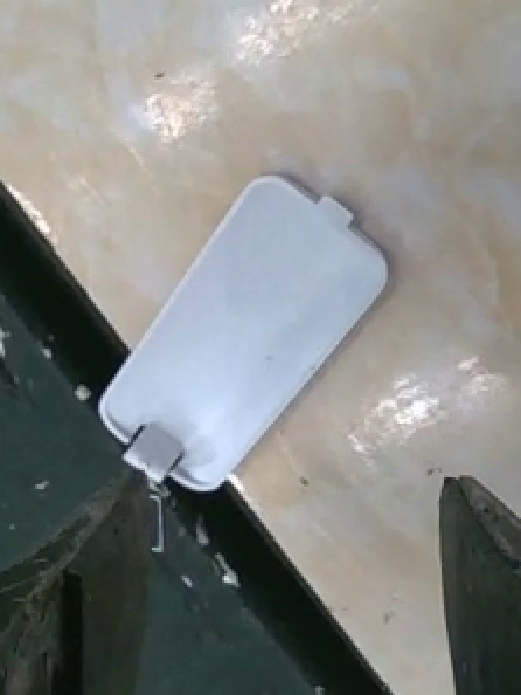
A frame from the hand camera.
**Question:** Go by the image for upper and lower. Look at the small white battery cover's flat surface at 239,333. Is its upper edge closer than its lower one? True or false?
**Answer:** true

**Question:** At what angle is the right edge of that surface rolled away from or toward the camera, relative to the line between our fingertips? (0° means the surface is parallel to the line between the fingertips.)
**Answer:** toward by 13°

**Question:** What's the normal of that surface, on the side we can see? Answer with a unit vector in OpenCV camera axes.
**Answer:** [-0.27, 0.37, -0.89]

